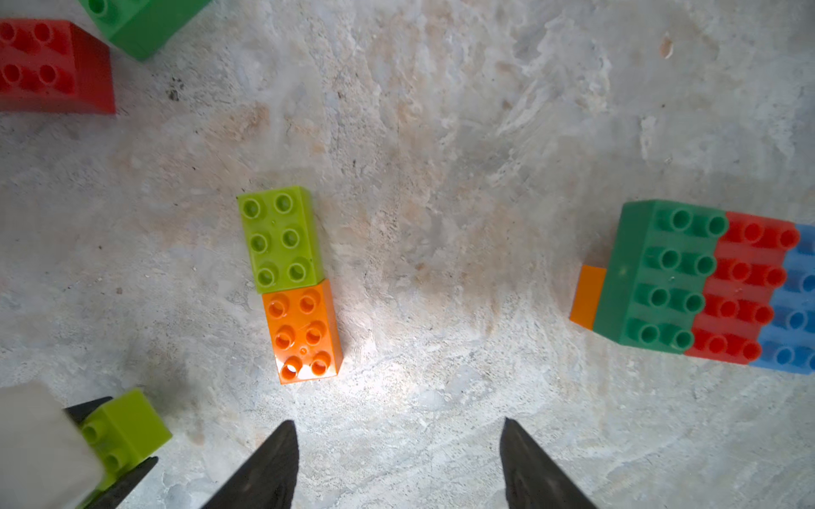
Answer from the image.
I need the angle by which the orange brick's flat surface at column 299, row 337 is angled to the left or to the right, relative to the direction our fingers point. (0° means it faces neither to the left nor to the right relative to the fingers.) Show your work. Normal (right, down, forward): x=0.06, y=0.08, z=-1.00
Fingers: x=-0.03, y=-0.41, z=0.91
Result: Right by 2 deg
